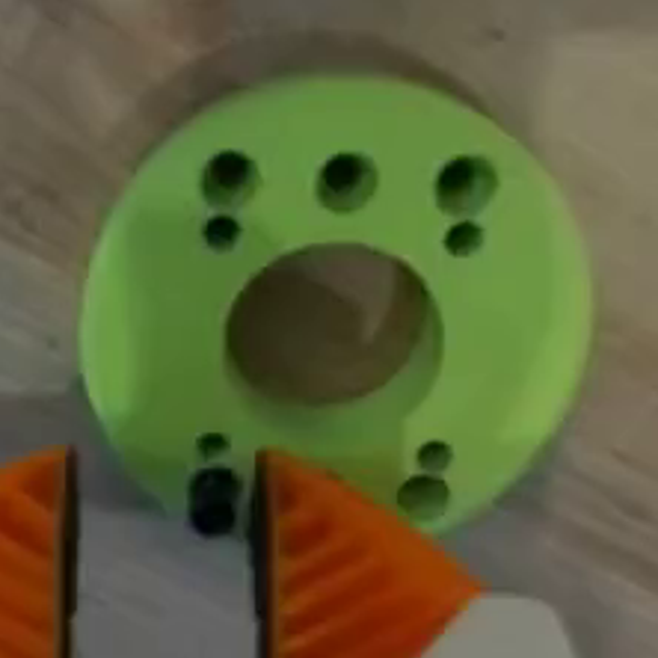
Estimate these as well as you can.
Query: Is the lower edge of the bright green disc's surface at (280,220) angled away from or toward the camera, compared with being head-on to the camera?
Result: Away
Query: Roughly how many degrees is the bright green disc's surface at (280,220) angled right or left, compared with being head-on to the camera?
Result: 3° right
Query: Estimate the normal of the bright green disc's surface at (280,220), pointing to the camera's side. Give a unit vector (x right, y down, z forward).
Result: x=0.09, y=0.33, z=-0.94
